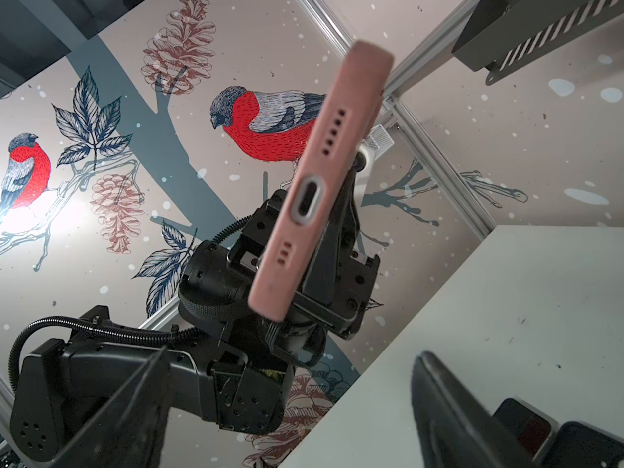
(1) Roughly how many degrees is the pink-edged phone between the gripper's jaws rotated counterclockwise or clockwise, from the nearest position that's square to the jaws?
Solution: clockwise by 25°
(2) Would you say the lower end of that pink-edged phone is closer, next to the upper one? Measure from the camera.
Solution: no
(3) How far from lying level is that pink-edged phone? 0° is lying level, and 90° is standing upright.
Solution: 25°
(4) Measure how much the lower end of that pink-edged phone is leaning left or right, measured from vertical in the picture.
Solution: left by 24°
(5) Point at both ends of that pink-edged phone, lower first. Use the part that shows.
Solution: (258, 313) and (378, 47)
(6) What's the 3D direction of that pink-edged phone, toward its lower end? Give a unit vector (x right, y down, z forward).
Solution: x=-0.43, y=0.85, z=0.30
